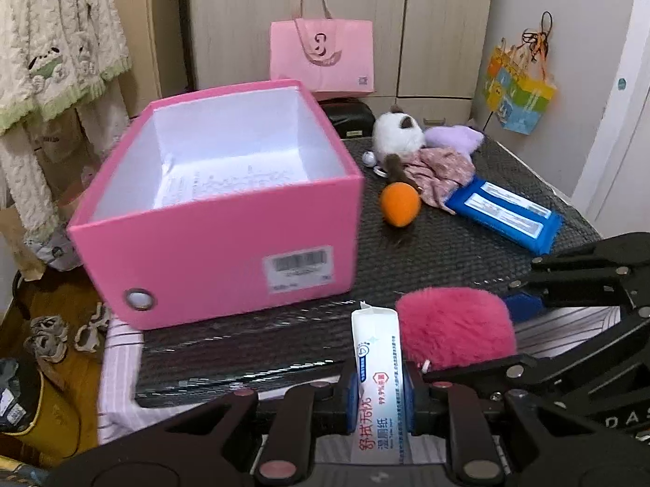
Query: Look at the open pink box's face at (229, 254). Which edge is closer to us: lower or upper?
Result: the upper edge
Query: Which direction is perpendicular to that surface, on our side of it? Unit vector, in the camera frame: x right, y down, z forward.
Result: x=0.21, y=0.63, z=-0.74
